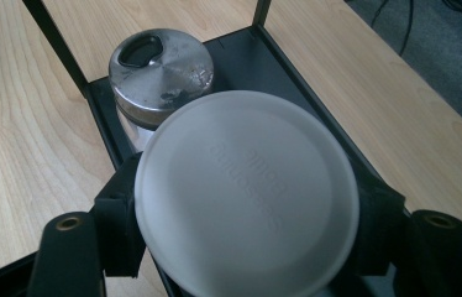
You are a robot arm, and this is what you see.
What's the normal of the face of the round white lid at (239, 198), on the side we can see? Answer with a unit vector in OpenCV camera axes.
[0.08, -0.40, -0.91]
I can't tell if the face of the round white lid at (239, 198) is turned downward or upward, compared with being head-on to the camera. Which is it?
upward
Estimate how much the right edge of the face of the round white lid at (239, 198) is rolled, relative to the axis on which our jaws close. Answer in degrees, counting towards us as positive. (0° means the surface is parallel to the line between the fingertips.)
0
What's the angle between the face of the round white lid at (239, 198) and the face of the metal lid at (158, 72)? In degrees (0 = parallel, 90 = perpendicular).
4°
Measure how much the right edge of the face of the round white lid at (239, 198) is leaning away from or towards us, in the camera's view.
away from us by 6°
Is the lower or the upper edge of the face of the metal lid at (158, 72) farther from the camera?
the upper edge
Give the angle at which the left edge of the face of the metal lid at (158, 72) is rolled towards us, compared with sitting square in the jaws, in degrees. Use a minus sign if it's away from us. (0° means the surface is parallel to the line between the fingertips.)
4
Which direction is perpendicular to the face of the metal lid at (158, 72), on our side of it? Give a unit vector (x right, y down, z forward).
[0.15, -0.39, -0.91]
